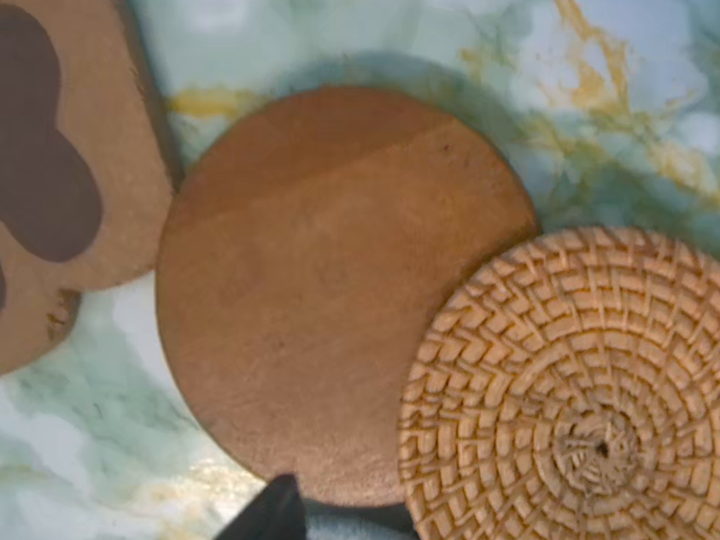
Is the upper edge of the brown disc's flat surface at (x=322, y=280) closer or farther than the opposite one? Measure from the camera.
closer
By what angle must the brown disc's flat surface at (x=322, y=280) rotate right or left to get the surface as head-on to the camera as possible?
turn it right by 21°
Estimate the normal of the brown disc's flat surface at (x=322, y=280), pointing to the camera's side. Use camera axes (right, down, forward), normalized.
(-0.29, 0.22, -0.93)
